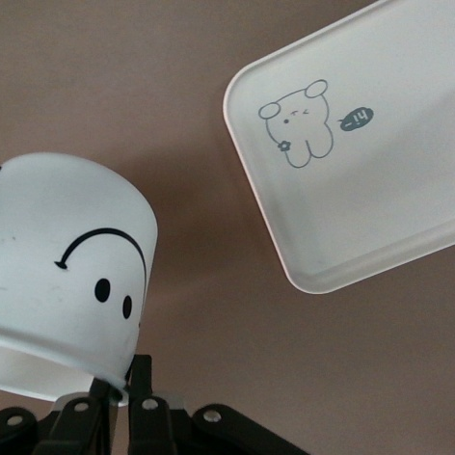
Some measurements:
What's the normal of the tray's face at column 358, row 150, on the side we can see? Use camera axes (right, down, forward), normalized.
[0.17, 0.28, -0.94]
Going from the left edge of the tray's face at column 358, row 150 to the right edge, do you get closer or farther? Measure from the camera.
Farther
